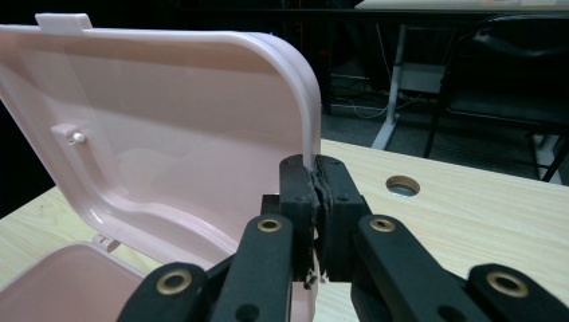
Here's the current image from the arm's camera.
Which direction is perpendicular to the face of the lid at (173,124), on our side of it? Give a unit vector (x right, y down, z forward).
[-0.41, 0.48, -0.78]

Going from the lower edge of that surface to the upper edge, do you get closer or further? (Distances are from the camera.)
Closer.

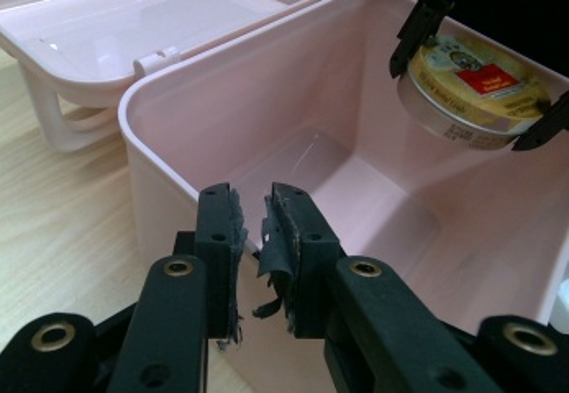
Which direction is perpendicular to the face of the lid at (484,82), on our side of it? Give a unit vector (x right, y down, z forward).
[0.30, -0.56, -0.77]

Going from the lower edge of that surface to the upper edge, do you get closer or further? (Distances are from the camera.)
Further.

